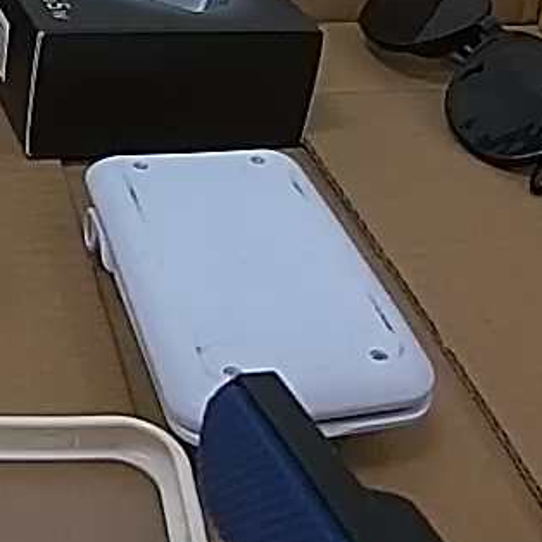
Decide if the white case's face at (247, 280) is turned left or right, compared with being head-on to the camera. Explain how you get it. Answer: Normal (right, down, forward): [0.16, -0.80, -0.58]
Result: Right.
